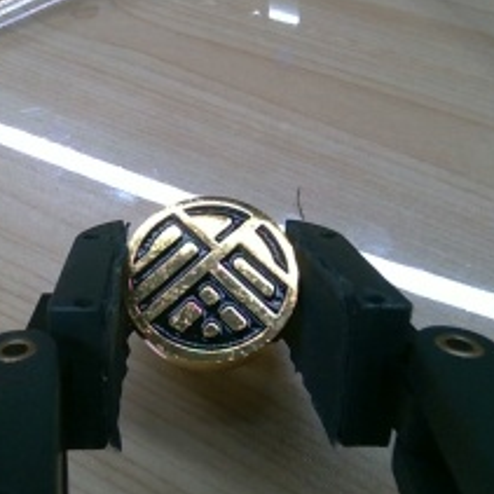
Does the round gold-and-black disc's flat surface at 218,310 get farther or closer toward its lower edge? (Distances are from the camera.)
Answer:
closer
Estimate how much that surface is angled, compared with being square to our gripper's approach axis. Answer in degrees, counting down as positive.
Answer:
-37
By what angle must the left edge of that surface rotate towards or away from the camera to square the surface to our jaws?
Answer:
turn it 10 deg towards the camera
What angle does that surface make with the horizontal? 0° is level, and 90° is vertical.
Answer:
9 deg
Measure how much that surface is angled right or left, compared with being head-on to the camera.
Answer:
3 deg left
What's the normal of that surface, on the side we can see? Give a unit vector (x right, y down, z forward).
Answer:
[0.00, -0.29, -0.96]
